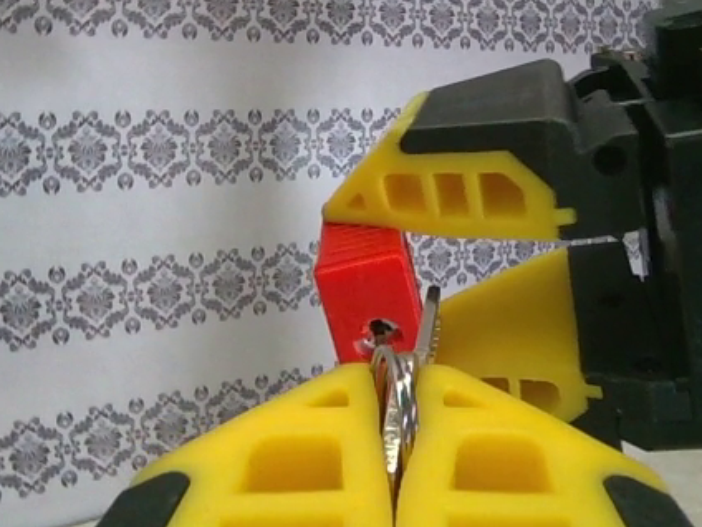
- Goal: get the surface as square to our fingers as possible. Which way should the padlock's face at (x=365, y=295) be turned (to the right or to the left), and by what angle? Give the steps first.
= Normal (right, down, forward): (-0.08, 0.42, -0.90)
Fingers: (0.06, -0.56, 0.82)
Result: turn it 1 degree right
